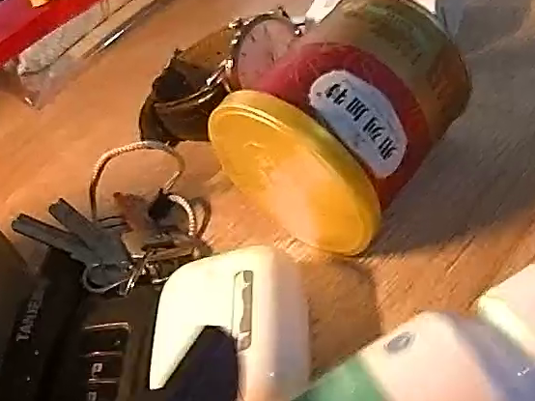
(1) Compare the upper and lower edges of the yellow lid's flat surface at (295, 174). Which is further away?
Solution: The lower edge.
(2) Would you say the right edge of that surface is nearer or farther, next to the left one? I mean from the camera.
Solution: Nearer.
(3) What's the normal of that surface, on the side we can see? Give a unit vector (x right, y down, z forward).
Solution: (-0.62, 0.69, -0.39)
